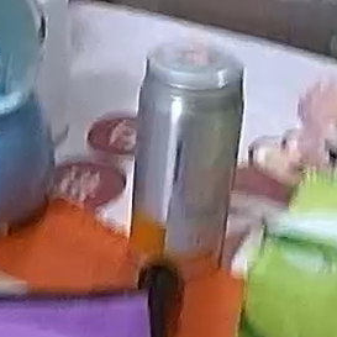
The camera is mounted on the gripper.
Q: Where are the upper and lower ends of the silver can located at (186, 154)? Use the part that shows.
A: (196, 41) and (174, 267)
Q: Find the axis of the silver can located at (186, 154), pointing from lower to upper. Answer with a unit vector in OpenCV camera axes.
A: [0.08, -0.91, -0.41]
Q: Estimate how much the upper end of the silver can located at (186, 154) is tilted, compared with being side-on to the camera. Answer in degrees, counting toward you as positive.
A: 24
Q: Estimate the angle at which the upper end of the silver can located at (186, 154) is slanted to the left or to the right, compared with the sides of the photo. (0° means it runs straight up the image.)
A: To the right by 6°
